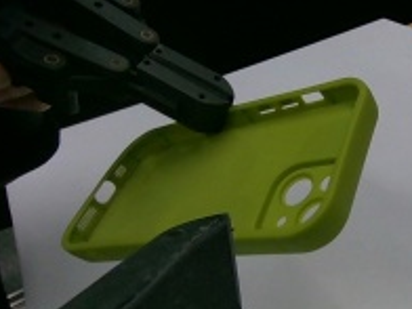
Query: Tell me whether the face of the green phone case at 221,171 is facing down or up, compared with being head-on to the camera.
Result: up
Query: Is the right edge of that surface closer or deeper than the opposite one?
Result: closer
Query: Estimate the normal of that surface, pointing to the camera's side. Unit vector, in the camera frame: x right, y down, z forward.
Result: [-0.66, -0.60, -0.45]
